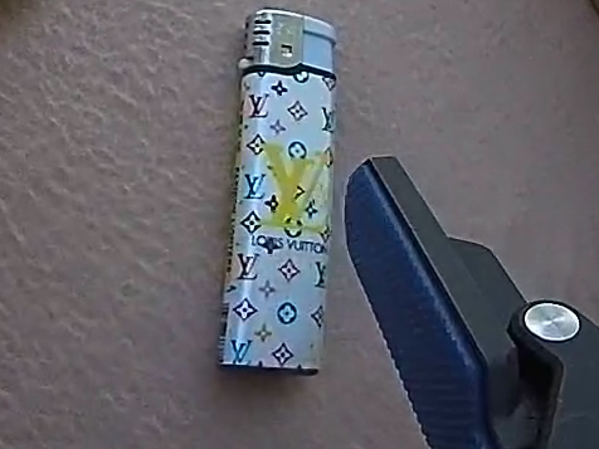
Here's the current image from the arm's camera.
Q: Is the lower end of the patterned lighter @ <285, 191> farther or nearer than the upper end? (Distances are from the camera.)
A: nearer
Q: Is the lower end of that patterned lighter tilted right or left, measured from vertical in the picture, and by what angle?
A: left by 3°
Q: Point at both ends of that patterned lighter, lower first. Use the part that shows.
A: <274, 371> and <290, 9>
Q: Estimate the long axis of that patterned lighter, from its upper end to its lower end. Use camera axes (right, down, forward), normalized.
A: (-0.03, 0.98, -0.21)
